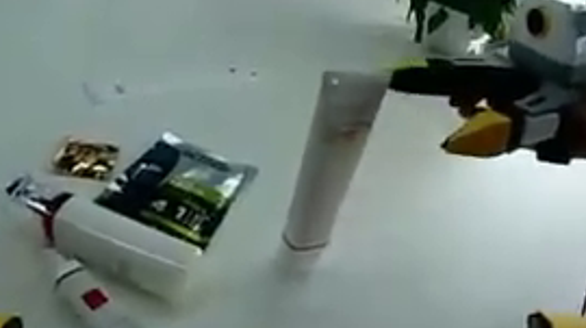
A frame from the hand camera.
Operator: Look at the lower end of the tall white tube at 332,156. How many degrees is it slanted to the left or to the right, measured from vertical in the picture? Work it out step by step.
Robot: Ends: lower 299,252; upper 364,58
Result: Left by 19°
